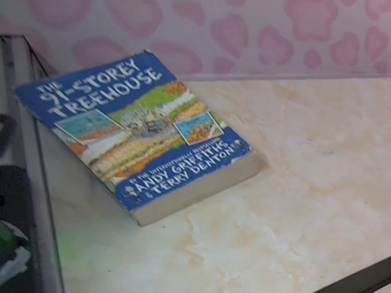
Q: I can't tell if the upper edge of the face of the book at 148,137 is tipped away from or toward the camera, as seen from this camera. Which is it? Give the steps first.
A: Normal (right, down, forward): (-0.22, -0.71, -0.67)
Result: Away from the camera.
